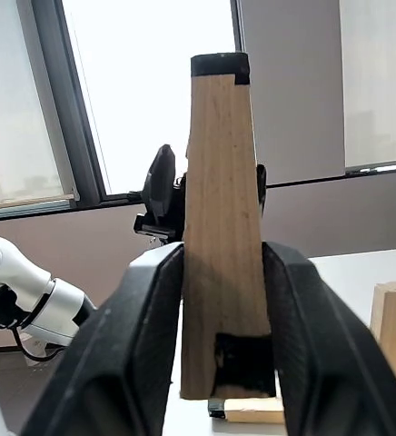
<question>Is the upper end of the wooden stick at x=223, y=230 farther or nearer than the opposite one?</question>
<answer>Farther.</answer>
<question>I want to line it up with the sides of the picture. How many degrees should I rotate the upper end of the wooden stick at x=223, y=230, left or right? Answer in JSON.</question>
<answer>{"turn": "right", "degrees": 2}</answer>
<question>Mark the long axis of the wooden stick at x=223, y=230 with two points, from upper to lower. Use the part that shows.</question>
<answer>x=217, y=53 and x=229, y=404</answer>
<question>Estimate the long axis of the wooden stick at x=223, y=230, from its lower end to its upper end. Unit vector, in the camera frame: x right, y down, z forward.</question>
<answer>(0.00, -0.94, 0.35)</answer>
